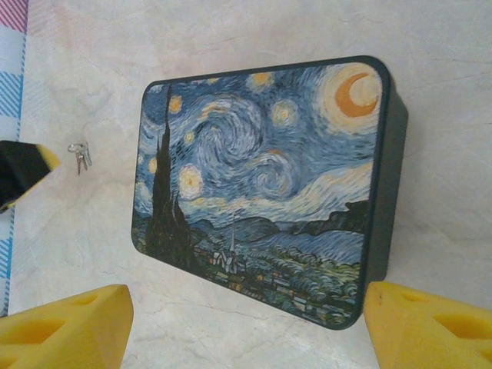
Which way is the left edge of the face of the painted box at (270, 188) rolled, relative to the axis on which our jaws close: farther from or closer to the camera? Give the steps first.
Normal (right, down, forward): x=-0.57, y=-0.01, z=-0.82
Line between the fingertips: x=1.00, y=-0.01, z=0.00
Result: farther from the camera

